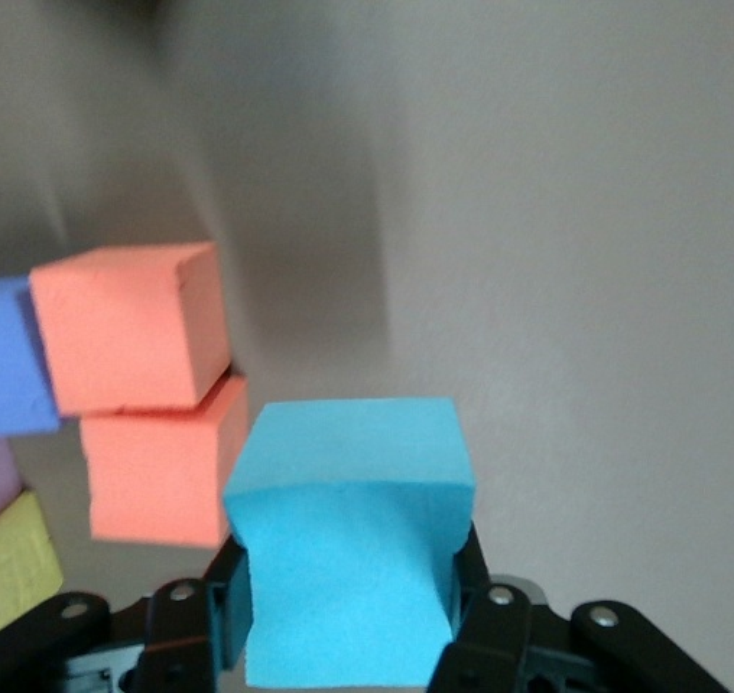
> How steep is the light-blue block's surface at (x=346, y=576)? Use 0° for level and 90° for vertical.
2 degrees.
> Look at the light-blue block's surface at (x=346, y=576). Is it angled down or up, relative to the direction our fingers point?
Down.
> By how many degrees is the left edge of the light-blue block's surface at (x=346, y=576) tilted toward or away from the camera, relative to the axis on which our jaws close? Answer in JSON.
{"direction": "away", "degrees": 1}
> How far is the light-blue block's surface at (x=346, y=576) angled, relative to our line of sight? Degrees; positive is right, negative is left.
-6
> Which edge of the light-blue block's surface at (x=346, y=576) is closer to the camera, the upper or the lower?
Upper.
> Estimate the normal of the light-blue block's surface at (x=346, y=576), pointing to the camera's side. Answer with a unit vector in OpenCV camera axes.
x=-0.05, y=0.28, z=-0.96
